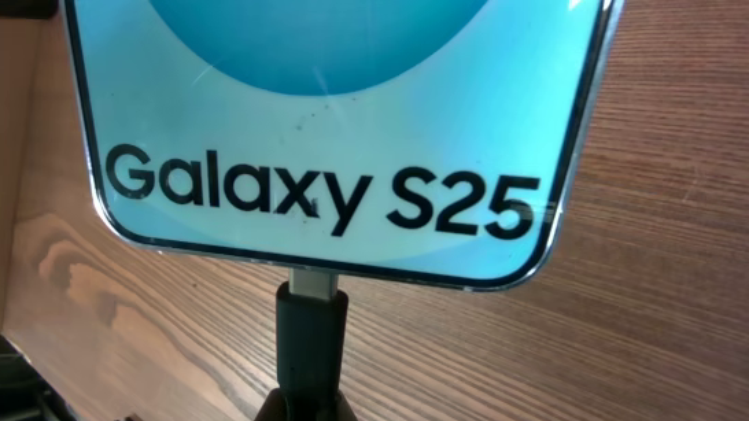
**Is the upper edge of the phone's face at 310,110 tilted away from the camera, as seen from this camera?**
No

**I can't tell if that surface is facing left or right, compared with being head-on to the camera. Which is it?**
Left

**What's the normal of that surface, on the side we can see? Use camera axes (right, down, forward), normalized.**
x=-0.09, y=0.37, z=-0.93

